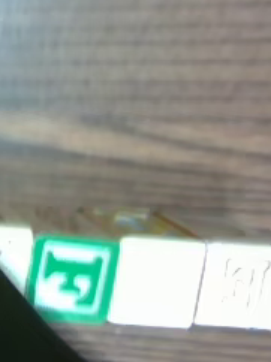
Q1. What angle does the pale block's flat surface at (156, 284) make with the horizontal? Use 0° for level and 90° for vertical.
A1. 0 degrees.

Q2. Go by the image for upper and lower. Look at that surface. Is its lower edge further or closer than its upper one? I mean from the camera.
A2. Further.

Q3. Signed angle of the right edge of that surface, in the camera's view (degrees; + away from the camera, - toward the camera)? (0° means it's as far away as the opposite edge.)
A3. 34

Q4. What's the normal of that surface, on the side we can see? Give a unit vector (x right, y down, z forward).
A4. x=0.51, y=0.26, z=-0.82

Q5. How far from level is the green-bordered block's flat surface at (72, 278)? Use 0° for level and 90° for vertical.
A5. 1 degree.

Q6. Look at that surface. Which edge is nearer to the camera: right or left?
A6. Left.

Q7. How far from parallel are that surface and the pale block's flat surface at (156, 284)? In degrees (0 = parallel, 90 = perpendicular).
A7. 0 degrees.

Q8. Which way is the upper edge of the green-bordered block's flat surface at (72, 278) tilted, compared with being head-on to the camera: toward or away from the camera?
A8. Toward.

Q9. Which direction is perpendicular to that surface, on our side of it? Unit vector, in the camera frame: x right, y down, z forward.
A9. x=0.51, y=0.26, z=-0.82

